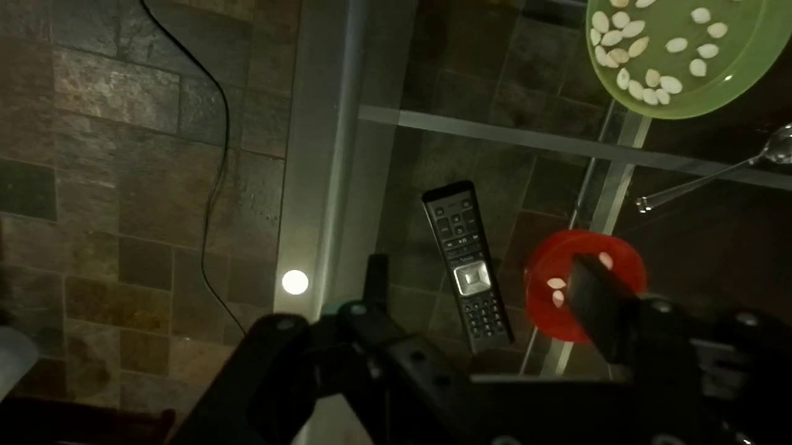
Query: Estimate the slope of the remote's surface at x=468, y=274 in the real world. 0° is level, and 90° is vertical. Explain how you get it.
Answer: Normal (right, down, forward): [0.00, 0.29, -0.96]
Up: [0.01, 0.36, -0.93]
Result: 4 degrees.
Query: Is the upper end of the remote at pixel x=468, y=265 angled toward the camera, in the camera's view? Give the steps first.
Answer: Ends: upper x=447, y=185; lower x=490, y=349
Axis, lower to upper (right, down, forward): [-0.28, -0.92, -0.27]
Result: Yes.
